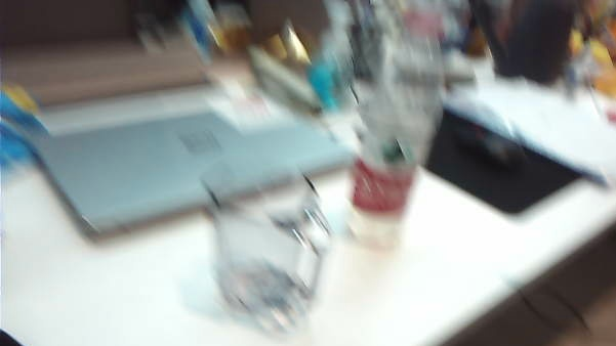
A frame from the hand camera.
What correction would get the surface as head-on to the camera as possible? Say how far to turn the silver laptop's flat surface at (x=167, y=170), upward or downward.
turn it downward by 61 deg
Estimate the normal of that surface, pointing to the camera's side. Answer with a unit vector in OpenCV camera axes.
(0.09, -0.87, -0.48)
